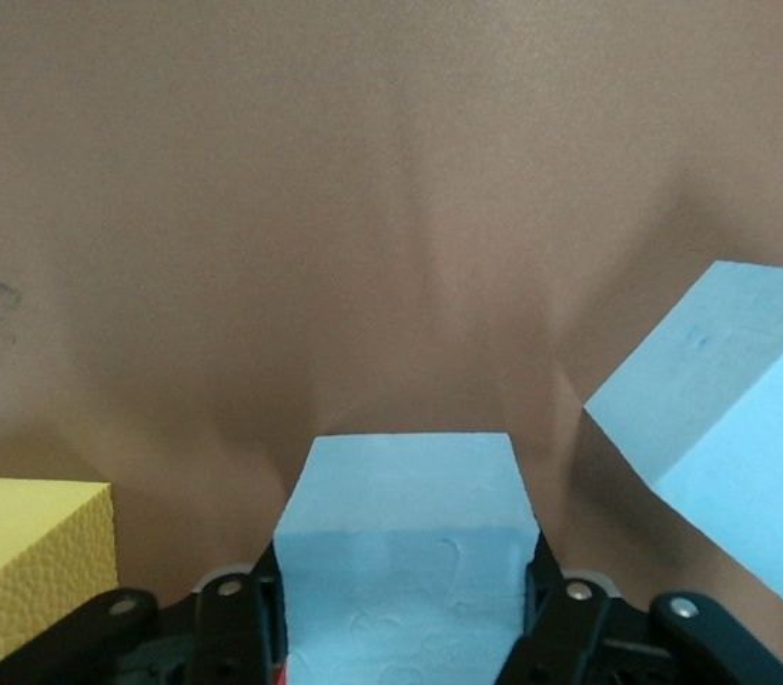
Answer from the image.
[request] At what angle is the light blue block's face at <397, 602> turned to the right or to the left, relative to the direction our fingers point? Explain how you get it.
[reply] Normal (right, down, forward): [-0.08, 0.19, -0.98]
Fingers: [0.10, -0.08, 0.99]
Result: right by 1°
